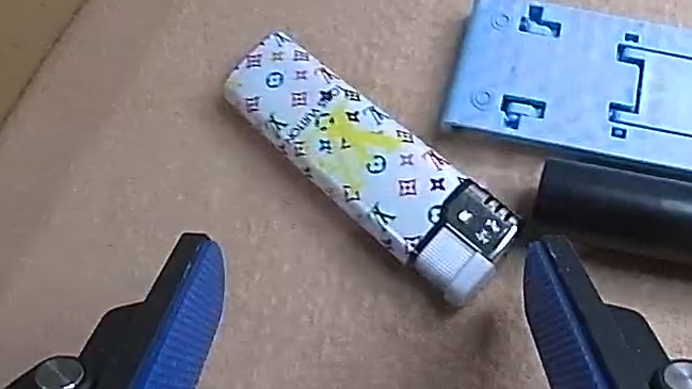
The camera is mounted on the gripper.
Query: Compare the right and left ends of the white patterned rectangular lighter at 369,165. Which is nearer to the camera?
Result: the right end
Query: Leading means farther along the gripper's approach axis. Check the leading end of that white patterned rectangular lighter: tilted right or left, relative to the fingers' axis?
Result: left
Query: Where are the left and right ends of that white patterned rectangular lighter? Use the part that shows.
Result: 246,53 and 494,275
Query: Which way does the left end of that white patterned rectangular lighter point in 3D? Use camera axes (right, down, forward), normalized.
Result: (-0.67, -0.63, 0.40)
